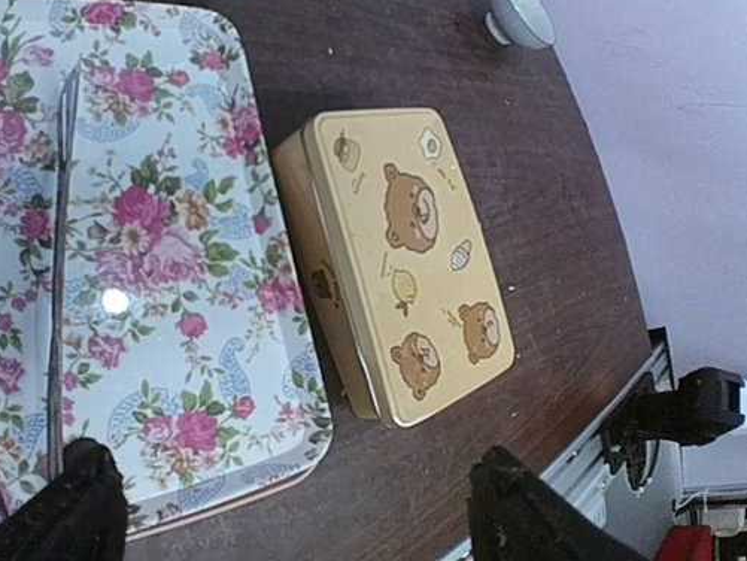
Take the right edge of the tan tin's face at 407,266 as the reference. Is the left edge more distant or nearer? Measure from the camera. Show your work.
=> Normal (right, down, forward): x=0.61, y=-0.14, z=-0.78
Result: Nearer.
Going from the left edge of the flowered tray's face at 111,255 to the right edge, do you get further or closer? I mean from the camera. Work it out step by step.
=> Normal (right, down, forward): x=0.65, y=-0.20, z=-0.73
Result: Further.
